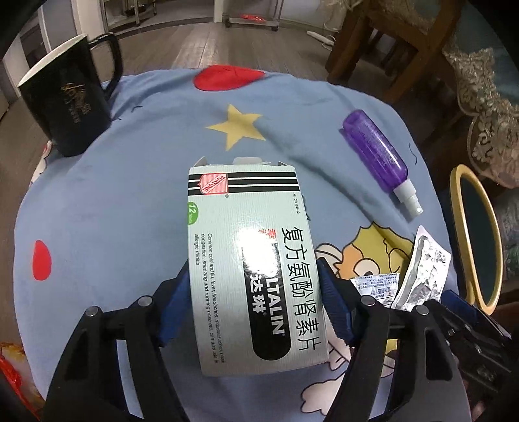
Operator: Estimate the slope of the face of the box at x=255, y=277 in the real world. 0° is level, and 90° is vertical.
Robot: 4°
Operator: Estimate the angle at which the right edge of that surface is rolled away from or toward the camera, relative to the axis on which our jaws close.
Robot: 5° away from the camera
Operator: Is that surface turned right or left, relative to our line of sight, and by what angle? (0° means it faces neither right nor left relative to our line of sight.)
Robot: 6° right
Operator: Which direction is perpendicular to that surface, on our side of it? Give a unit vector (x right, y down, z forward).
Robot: [0.12, -0.39, -0.91]
